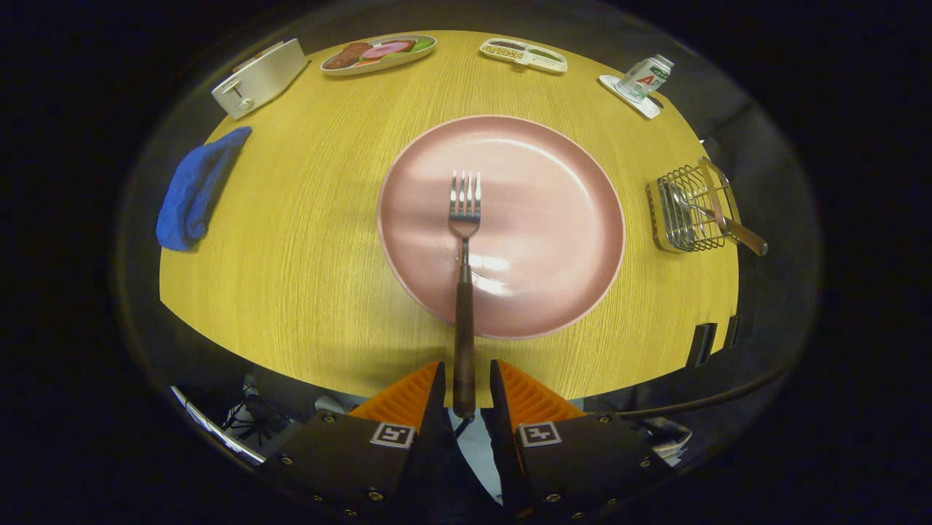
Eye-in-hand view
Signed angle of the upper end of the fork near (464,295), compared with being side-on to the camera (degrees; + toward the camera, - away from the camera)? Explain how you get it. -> Ends: upper (465,170); lower (464,419)
Axis, lower to upper (right, down, forward): (0.00, -0.90, 0.44)
Result: -25
